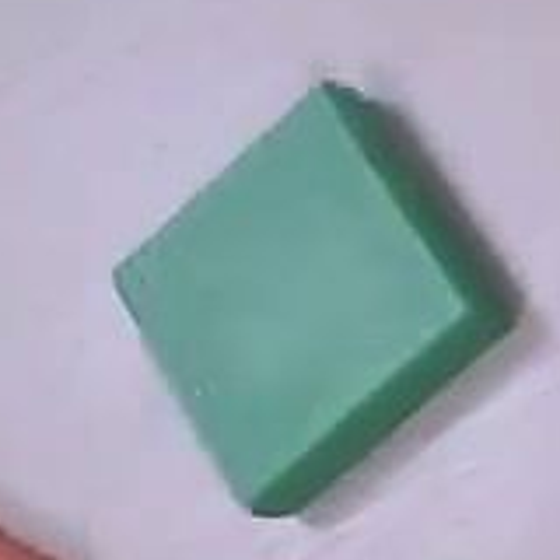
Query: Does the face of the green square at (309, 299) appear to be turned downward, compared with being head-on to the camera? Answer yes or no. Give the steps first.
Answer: Normal (right, down, forward): [-0.61, -0.29, -0.74]
Result: No.
